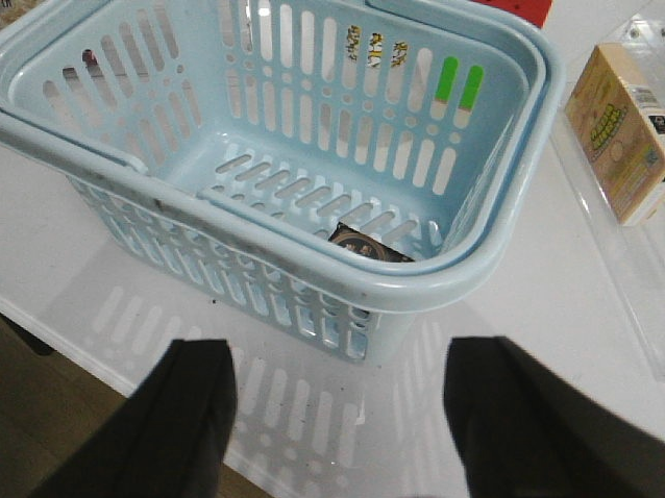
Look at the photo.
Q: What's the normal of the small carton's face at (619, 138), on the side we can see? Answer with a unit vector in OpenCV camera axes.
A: [-1.00, 0.05, -0.08]
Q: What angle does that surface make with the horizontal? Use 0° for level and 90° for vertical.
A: 89°
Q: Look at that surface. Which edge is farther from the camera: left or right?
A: The left edge
